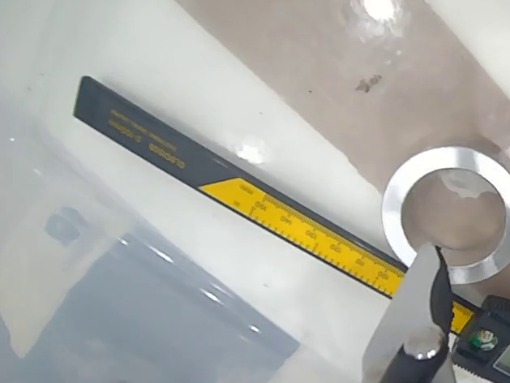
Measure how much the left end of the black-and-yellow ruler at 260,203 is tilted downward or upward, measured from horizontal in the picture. 31 deg up
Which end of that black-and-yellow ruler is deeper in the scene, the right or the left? left
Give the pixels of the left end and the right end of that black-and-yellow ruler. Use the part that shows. 74,88 and 399,285
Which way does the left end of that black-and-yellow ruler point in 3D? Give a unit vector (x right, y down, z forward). x=-0.79, y=-0.52, z=0.32
